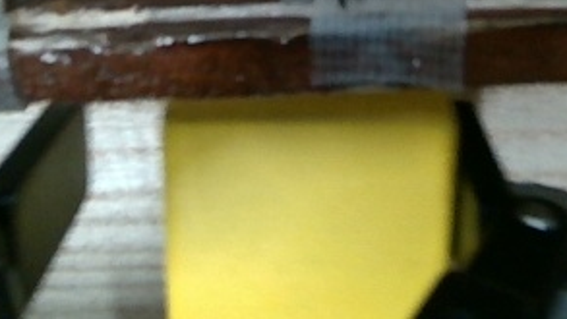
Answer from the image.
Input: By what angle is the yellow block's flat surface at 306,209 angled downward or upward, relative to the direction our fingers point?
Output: down by 7°
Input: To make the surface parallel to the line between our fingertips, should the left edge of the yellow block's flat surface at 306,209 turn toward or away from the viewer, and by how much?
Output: turn it toward the viewer by 1°
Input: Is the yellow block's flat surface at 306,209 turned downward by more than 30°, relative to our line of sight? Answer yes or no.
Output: yes
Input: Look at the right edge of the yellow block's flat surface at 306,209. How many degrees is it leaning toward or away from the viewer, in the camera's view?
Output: toward by 1°
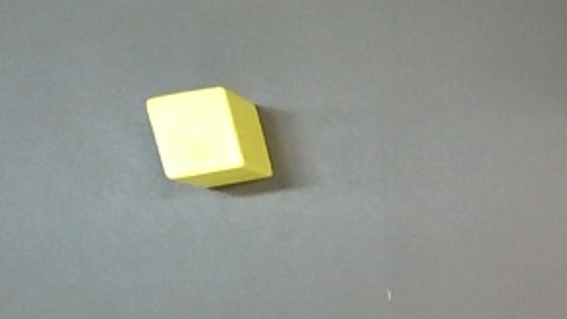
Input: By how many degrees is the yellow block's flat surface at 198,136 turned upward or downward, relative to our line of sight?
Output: up by 9°
